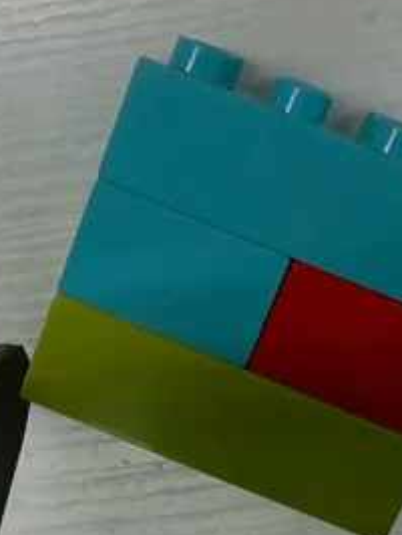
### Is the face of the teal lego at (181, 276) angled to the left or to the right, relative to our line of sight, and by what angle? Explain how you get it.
Normal (right, down, forward): x=-0.15, y=0.20, z=-0.97
Result: 10° to the left

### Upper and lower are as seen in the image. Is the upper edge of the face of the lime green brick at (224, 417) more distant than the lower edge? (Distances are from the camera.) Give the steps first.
Normal (right, down, forward): x=-0.15, y=0.25, z=-0.96
Result: No

